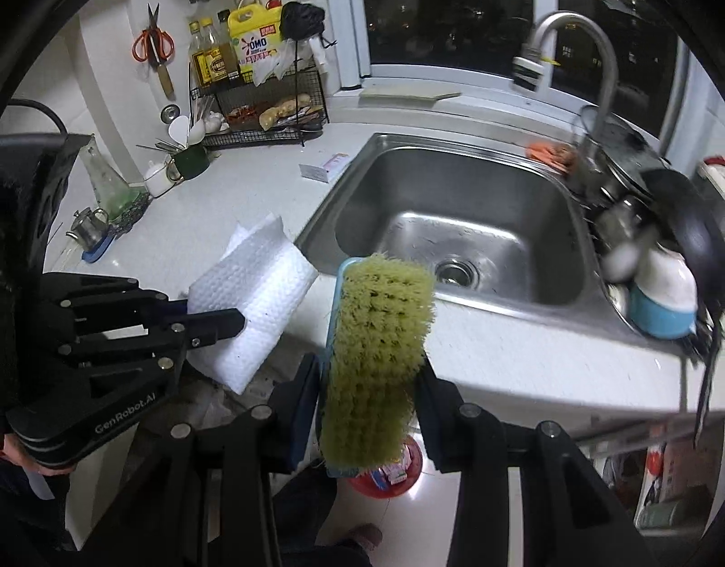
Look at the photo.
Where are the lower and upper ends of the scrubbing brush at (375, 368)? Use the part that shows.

(352, 478) and (395, 256)

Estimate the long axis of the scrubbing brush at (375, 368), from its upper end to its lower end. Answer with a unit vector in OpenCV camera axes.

(-0.17, 0.98, -0.06)

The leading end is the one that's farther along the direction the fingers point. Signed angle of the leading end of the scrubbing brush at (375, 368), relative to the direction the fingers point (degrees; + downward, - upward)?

-72

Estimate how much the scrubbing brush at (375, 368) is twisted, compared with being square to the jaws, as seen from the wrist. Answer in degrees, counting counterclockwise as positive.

-10

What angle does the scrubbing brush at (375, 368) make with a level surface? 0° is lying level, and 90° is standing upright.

31 deg

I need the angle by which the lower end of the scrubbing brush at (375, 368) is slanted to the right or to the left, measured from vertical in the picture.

To the left by 11 deg

